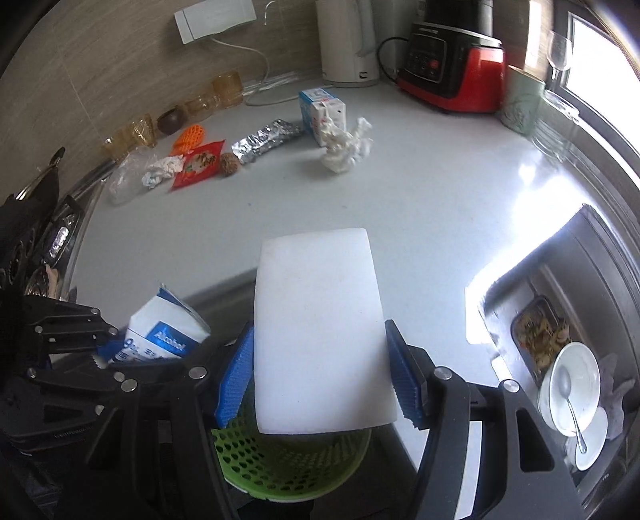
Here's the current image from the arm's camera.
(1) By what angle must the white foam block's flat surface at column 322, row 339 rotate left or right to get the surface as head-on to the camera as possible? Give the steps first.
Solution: Normal (right, down, forward): [-0.07, -0.49, -0.87]
Result: turn it 3° right
